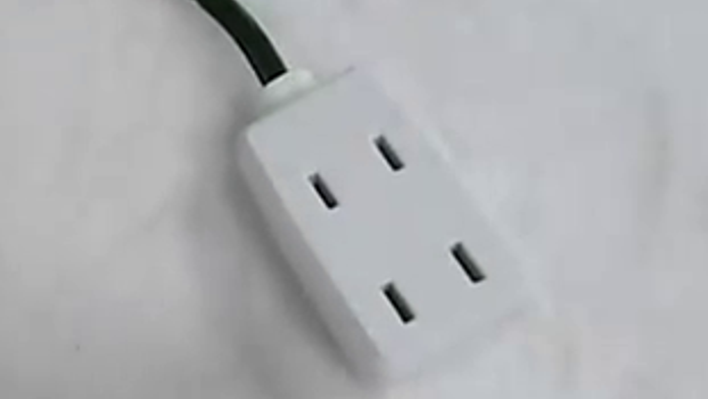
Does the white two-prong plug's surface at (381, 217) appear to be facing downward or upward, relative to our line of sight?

Upward

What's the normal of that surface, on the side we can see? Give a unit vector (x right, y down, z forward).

(0.03, -0.41, -0.91)

